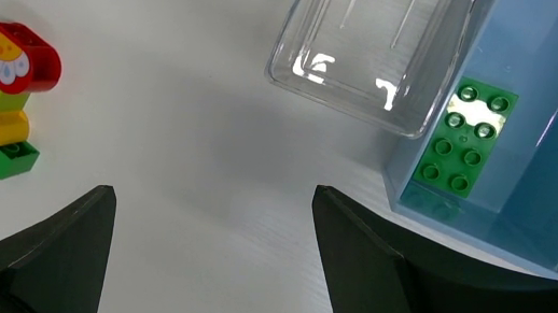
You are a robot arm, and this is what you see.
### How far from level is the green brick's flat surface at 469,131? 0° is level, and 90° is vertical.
2°.

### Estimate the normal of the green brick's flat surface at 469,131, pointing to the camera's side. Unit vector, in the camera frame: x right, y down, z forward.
x=-0.16, y=0.16, z=-0.97

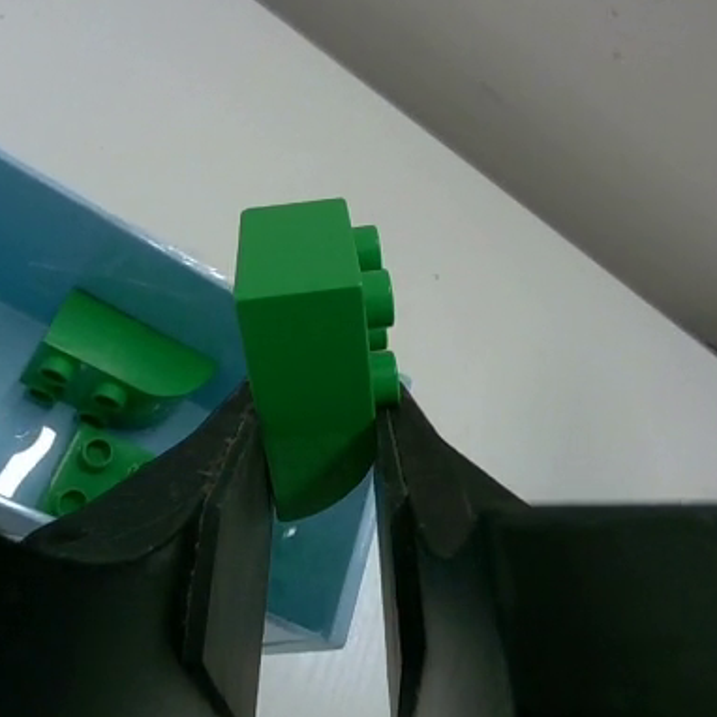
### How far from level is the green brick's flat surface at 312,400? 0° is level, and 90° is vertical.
66°.

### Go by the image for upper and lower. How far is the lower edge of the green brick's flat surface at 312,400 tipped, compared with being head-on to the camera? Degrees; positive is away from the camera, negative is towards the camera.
42

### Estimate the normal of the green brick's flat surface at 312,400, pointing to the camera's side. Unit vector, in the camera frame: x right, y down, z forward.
x=0.08, y=0.63, z=-0.77

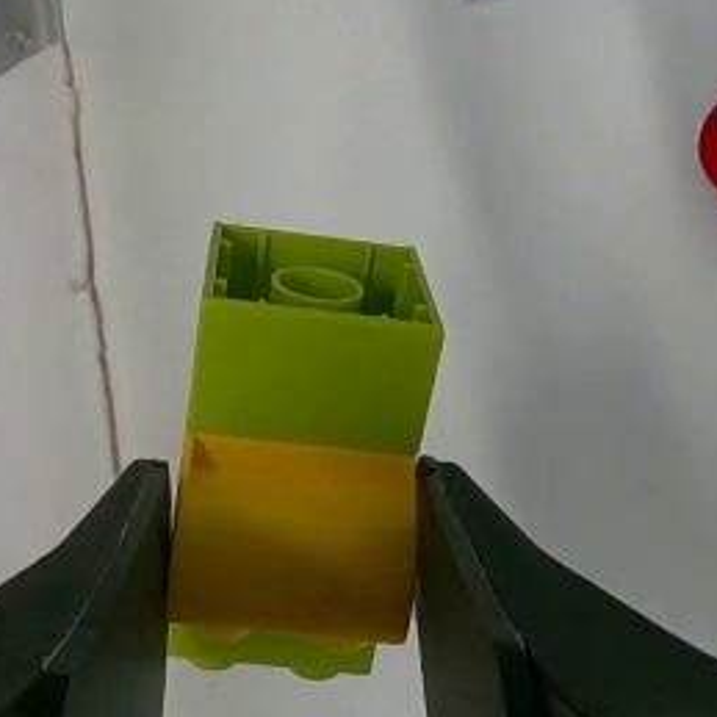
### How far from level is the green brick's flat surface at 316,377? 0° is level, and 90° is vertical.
45°.

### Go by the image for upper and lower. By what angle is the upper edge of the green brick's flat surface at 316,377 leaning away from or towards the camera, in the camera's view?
22° towards.

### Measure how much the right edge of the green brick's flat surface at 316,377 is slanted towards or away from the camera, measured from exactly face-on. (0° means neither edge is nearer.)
3° away.

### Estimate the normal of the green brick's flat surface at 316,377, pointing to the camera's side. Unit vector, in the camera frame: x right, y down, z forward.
x=0.08, y=0.36, z=-0.93

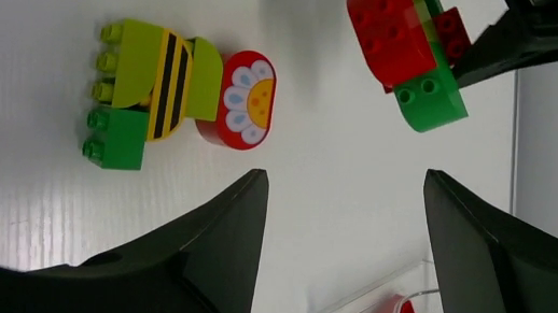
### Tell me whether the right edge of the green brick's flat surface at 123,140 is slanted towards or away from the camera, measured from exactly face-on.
Away.

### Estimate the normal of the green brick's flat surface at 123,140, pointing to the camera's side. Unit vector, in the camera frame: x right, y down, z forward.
x=0.53, y=0.13, z=-0.84

